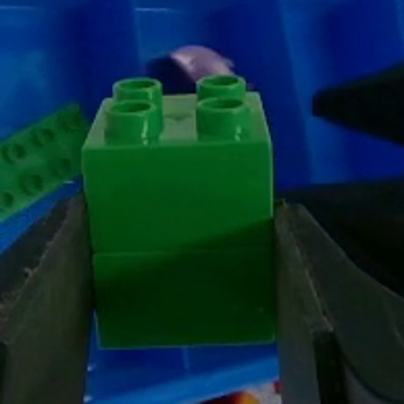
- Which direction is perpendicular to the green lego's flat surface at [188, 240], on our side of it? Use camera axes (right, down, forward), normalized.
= (0.01, 0.37, -0.93)
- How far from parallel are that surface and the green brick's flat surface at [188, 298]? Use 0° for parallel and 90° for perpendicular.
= 2 degrees
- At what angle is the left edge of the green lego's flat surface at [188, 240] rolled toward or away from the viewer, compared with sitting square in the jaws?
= 2 degrees toward
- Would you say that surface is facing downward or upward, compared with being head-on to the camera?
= down
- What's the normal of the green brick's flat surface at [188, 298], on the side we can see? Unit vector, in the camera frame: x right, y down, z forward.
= (0.03, 0.39, -0.92)
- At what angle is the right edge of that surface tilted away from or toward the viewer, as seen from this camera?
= 1 degree away
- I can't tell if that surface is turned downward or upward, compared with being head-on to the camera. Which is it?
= down
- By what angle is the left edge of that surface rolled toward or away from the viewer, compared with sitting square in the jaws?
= 3 degrees toward
